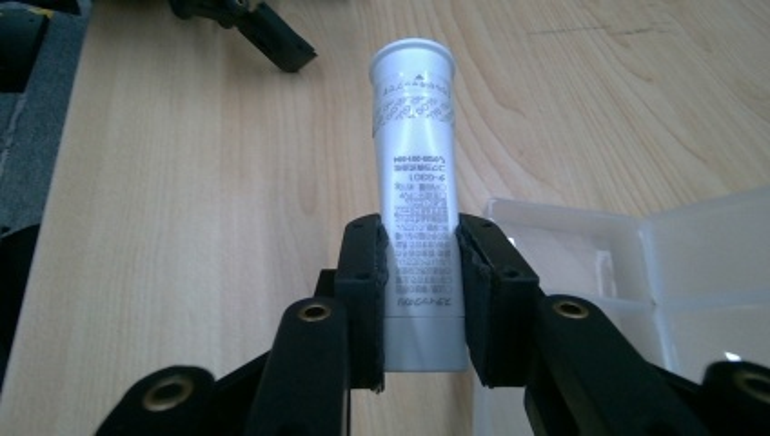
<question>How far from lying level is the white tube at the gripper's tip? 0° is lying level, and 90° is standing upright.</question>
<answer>9°</answer>
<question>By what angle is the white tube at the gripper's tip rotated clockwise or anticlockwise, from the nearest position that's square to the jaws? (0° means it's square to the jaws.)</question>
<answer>3° anticlockwise</answer>
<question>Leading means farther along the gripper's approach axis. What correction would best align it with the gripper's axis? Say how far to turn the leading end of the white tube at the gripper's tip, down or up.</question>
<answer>turn it 54° down</answer>
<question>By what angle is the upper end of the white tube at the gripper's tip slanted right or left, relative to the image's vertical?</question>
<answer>4° left</answer>
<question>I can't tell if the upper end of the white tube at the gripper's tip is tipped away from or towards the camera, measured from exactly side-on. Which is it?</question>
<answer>away</answer>
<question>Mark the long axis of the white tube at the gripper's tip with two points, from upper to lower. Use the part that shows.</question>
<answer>(x=407, y=39) and (x=429, y=371)</answer>
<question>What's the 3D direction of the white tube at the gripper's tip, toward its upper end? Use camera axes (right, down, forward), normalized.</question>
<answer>x=-0.04, y=-0.95, z=0.31</answer>
